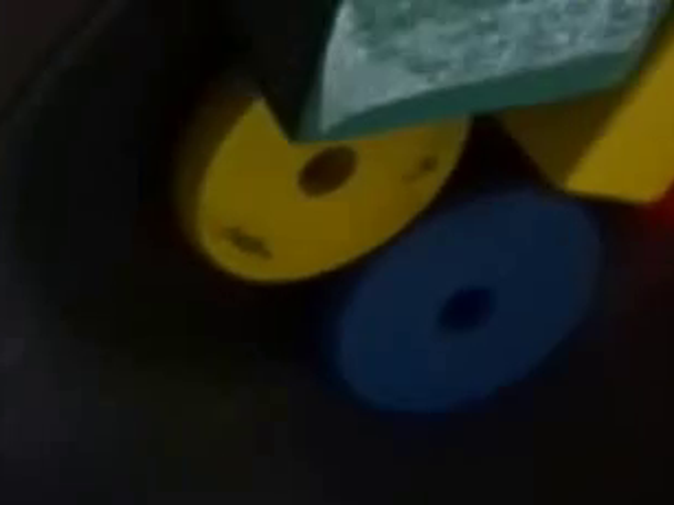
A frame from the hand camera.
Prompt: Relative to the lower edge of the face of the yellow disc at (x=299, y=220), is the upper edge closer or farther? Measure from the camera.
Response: Closer.

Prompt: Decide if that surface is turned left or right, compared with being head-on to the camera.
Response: Right.

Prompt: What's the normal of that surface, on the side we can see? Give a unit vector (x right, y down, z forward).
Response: x=0.36, y=0.70, z=-0.62

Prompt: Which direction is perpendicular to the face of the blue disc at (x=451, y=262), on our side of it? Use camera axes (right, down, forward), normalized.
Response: x=0.34, y=0.58, z=-0.73

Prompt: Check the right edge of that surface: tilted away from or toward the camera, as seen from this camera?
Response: Away from the camera.

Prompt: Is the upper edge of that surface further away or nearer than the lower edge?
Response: Nearer.

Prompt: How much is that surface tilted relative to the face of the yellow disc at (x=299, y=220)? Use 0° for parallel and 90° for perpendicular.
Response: 9°.

